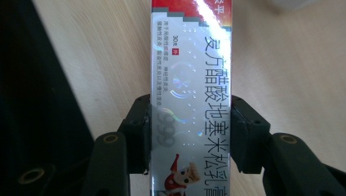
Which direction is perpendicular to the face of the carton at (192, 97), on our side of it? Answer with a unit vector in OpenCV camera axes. (-0.05, -0.01, -1.00)
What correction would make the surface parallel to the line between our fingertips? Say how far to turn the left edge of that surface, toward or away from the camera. turn it toward the camera by 3°
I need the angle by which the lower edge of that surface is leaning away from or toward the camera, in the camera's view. toward the camera by 1°
